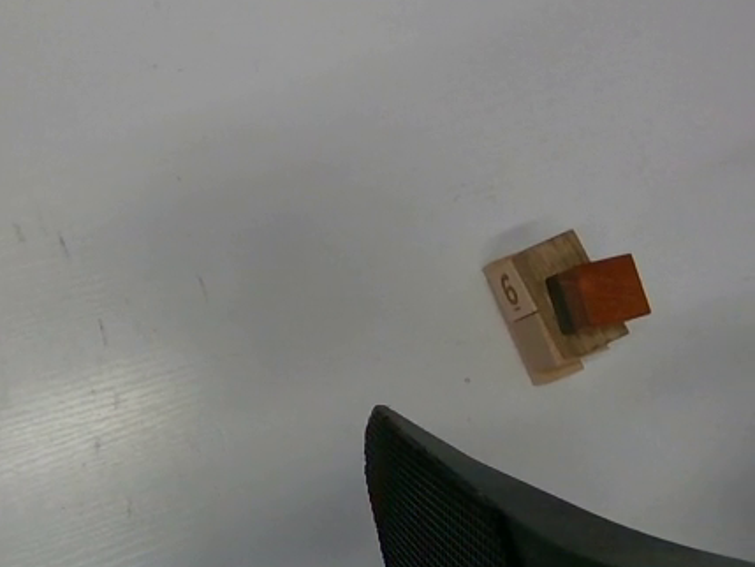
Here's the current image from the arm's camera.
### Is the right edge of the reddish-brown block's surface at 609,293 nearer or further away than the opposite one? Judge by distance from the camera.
Further away.

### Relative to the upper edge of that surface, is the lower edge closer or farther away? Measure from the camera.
Closer.

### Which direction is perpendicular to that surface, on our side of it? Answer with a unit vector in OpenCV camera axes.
x=0.23, y=-0.24, z=-0.94

